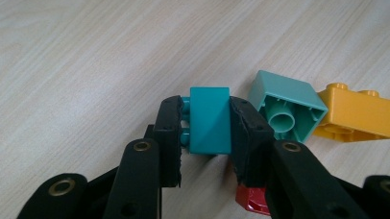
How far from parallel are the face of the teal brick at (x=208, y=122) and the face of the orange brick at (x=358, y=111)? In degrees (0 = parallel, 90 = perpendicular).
7°
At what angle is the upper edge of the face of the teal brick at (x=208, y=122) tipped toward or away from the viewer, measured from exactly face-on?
15° away
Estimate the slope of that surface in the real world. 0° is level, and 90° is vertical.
6°
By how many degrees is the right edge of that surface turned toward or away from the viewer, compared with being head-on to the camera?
5° away
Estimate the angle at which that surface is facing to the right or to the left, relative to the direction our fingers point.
1° left
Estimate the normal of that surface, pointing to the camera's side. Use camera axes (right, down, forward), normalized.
x=0.02, y=-0.32, z=-0.95
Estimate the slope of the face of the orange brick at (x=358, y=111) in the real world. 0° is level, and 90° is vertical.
1°
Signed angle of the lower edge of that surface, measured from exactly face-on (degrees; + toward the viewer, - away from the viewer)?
15
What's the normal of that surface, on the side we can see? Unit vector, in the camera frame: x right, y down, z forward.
x=0.06, y=-0.20, z=-0.98
